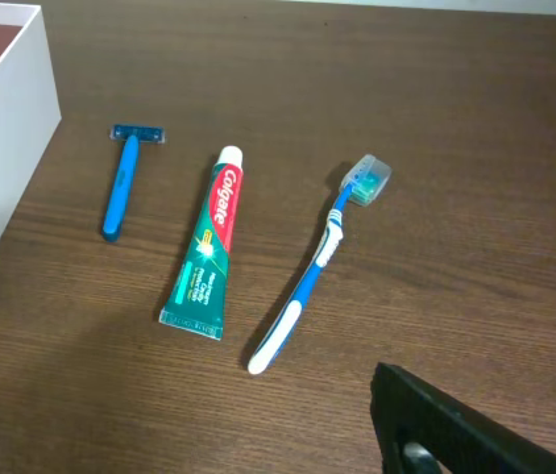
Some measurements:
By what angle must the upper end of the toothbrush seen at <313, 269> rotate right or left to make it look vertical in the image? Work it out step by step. Ends: upper <372, 156>; lower <257, 377>
Result: turn it left by 27 degrees
